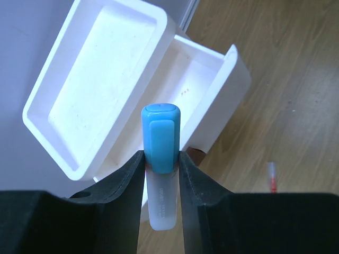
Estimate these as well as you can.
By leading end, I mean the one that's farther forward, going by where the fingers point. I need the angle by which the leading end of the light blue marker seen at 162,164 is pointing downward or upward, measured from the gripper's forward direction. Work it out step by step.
Ends: upper 161,103; lower 162,229
Axis, lower to upper (right, down, forward): x=0.01, y=-0.84, z=-0.54
Fingers: x=0.00, y=-0.76, z=0.65
Result: Upward by 73 deg
